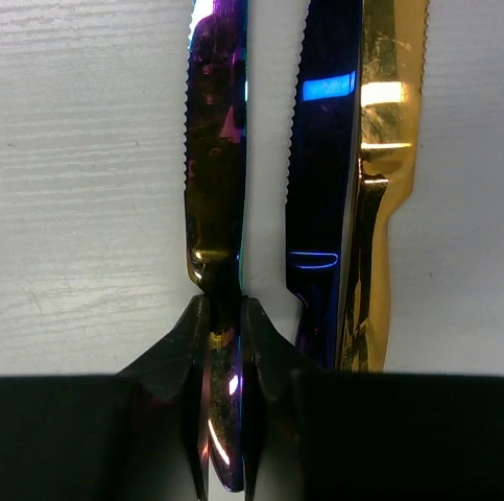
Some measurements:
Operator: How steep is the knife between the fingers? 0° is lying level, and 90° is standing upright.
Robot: 4°
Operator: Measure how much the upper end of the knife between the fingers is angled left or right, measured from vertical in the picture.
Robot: left by 2°
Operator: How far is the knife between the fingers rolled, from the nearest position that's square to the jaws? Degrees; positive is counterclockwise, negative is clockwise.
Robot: 1
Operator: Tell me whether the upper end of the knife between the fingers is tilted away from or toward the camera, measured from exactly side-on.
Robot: toward
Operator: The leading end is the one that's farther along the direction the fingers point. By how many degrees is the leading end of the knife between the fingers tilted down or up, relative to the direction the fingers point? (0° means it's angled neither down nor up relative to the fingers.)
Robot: up by 59°
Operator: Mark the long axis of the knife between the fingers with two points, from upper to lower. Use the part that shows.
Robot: (211,0) and (226,491)
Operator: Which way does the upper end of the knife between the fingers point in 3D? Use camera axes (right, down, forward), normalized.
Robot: [0.00, -0.95, -0.30]
